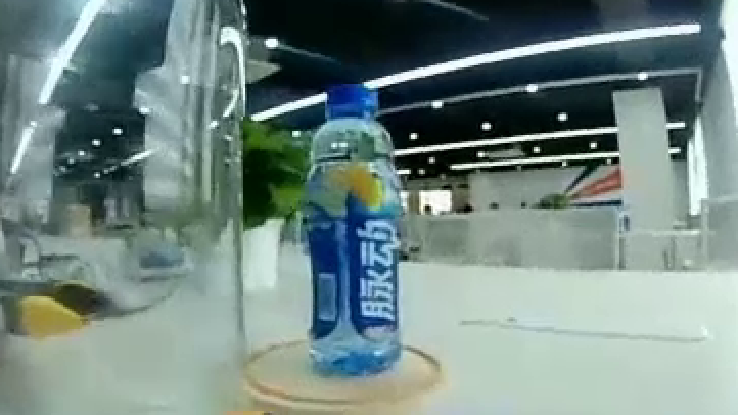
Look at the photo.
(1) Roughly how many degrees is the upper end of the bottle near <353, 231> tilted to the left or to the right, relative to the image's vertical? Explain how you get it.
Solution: Ends: upper <352, 86>; lower <354, 375>
Result: 0 degrees.
